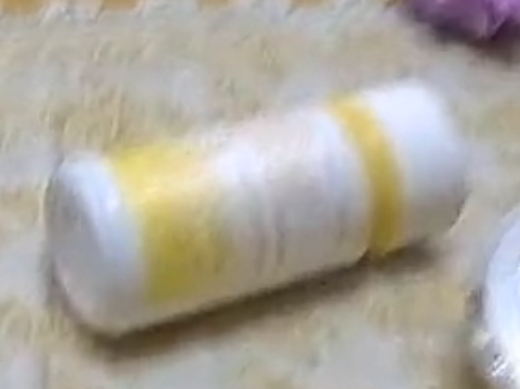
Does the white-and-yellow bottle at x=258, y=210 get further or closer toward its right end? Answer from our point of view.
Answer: further
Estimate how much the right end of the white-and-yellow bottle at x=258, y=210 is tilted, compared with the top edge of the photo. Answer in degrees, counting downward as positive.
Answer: -18
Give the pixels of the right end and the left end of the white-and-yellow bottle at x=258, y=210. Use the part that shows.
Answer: x=468, y=140 and x=50, y=279
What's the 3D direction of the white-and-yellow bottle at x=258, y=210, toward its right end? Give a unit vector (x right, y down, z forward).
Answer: (0.86, -0.28, 0.43)
